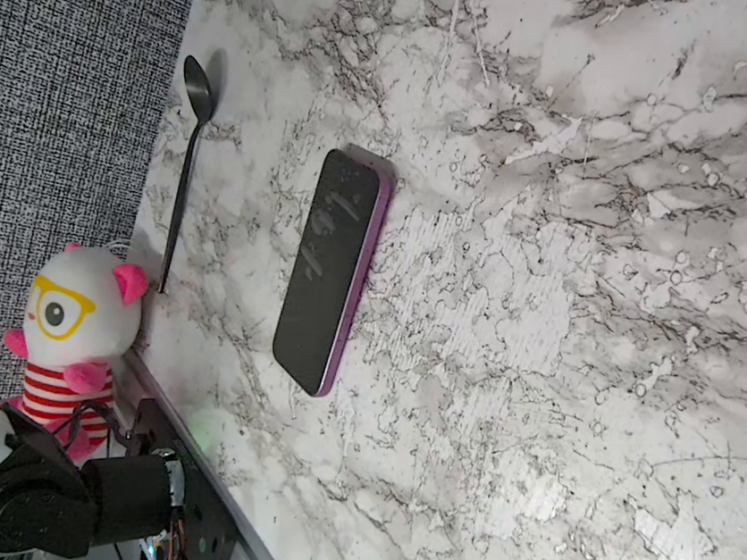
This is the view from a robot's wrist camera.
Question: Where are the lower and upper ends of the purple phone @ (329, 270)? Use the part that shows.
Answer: (297, 392) and (361, 149)

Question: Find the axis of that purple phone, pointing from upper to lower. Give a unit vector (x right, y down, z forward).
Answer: [-0.27, 0.94, 0.19]

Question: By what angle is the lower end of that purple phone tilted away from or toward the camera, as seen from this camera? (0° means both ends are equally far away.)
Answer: Away by 11°

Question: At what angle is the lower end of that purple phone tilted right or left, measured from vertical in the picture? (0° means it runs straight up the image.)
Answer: Left by 15°

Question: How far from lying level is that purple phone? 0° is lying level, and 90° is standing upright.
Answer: 2°

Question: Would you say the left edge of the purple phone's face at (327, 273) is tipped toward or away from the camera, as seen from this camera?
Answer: Away

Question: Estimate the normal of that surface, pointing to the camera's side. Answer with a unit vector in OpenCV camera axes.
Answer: [-0.79, -0.11, -0.60]

